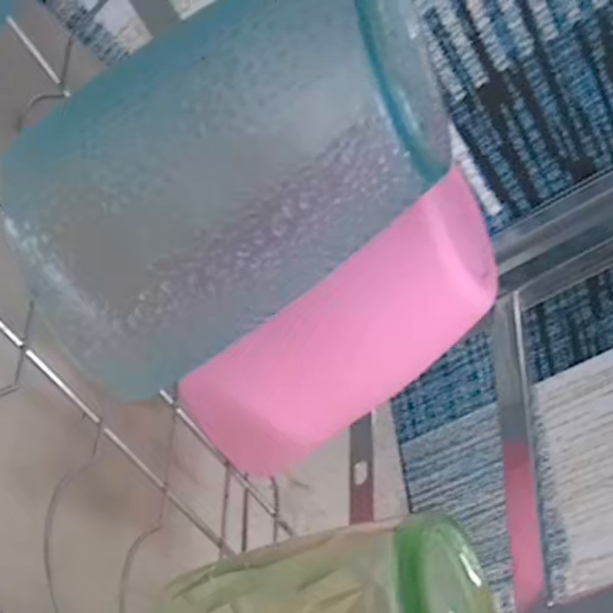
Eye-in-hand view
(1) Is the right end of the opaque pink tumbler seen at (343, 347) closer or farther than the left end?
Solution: Closer
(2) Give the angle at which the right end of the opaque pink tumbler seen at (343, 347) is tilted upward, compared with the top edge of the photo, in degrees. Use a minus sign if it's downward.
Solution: 37
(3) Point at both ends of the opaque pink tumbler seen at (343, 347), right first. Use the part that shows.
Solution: (492, 234) and (208, 448)
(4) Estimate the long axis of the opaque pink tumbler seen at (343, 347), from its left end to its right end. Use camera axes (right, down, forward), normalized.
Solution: [0.79, -0.53, -0.32]
